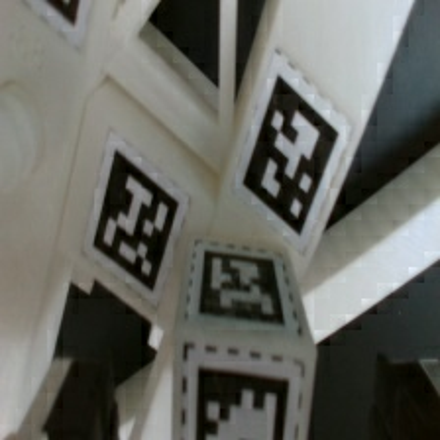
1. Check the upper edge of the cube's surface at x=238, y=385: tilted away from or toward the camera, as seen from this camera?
Toward the camera.
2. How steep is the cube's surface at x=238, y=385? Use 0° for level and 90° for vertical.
1 degree.
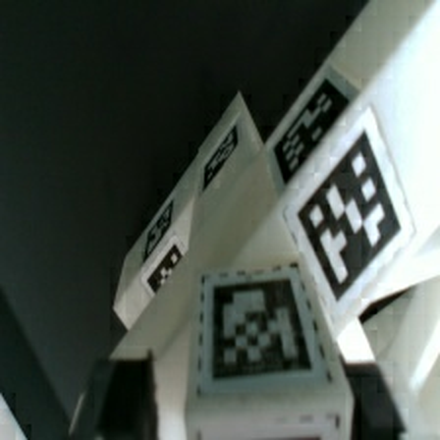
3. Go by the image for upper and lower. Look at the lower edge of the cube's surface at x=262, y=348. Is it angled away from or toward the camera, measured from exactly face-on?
Toward the camera.
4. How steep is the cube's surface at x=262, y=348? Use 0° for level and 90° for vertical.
89 degrees.
